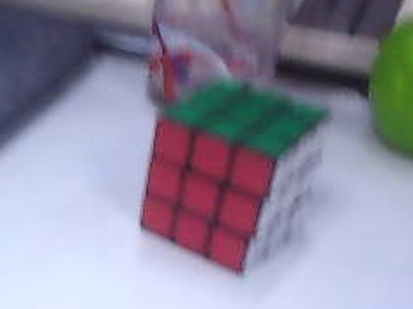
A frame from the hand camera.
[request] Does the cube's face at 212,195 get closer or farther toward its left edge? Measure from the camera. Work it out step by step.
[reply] Normal (right, down, forward): x=-0.49, y=0.30, z=-0.82
Result: Farther.
